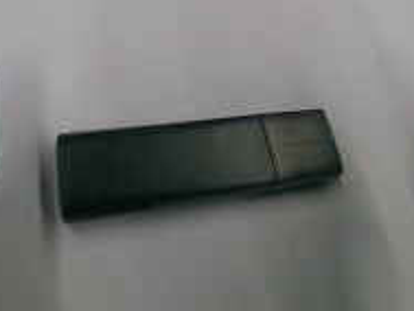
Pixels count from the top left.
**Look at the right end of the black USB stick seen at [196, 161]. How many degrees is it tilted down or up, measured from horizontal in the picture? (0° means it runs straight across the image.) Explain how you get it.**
Ends: right [337, 144]; left [58, 177]
Result: 7 degrees up

